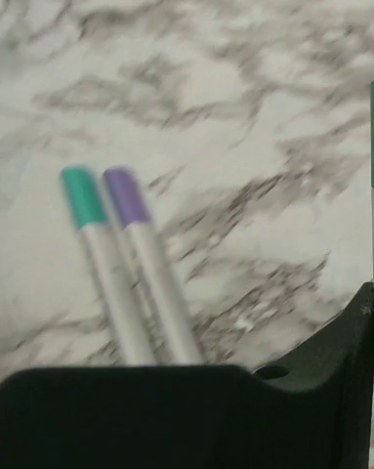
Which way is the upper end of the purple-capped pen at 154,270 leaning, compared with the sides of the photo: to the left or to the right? Left
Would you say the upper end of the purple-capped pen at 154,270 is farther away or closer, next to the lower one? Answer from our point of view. Farther away
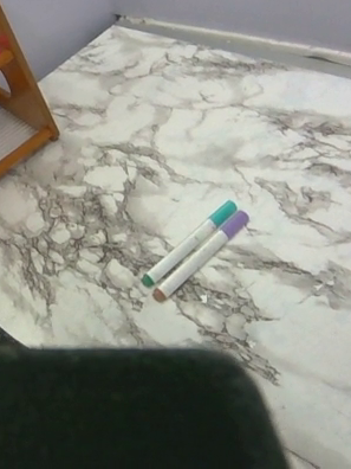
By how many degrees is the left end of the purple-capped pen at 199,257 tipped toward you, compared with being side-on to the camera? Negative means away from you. 25
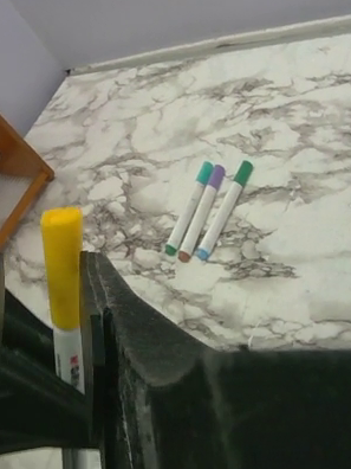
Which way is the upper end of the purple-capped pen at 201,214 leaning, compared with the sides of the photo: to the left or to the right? Right
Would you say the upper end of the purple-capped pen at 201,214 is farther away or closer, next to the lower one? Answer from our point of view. Farther away
